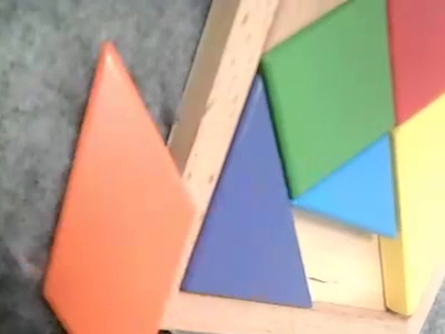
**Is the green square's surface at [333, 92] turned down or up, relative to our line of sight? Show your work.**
Normal (right, down, forward): (0.65, 0.18, -0.74)
Result: down

